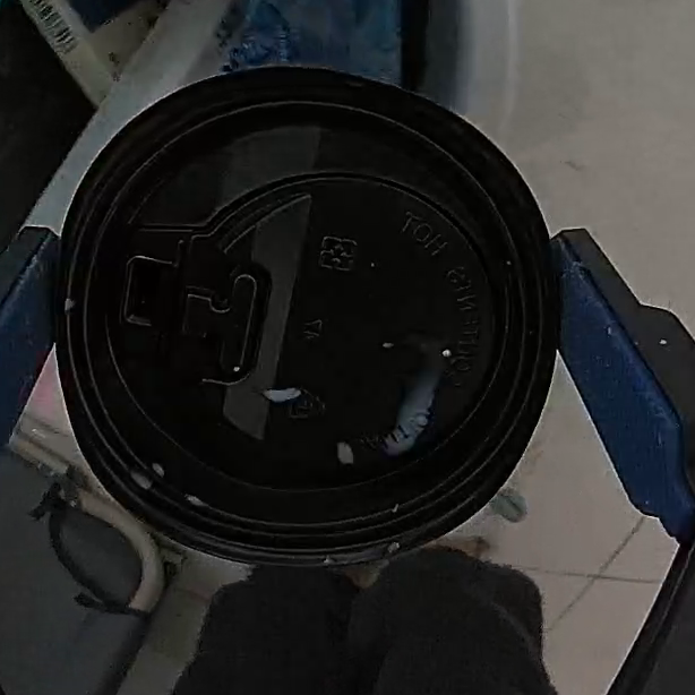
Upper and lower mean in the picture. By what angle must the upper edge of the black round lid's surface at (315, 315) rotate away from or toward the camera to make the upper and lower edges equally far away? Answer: turn it 7 deg away from the camera
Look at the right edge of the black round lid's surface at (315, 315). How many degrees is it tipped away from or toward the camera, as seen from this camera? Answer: 2 deg away
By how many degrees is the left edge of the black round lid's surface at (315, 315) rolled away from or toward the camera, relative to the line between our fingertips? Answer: 0 deg
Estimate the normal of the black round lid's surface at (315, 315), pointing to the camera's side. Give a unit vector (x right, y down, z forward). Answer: [0.07, 0.16, -0.98]
